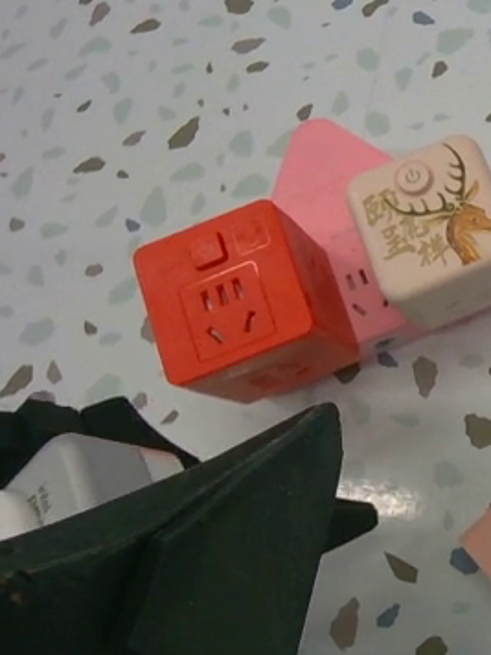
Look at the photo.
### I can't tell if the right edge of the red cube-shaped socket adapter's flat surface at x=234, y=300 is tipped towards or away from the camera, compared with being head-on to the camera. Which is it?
towards the camera

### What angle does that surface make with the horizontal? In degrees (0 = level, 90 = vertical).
10°

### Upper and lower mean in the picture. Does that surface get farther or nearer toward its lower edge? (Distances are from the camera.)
nearer

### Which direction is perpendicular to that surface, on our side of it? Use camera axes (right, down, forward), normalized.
x=-0.44, y=-0.22, z=-0.87

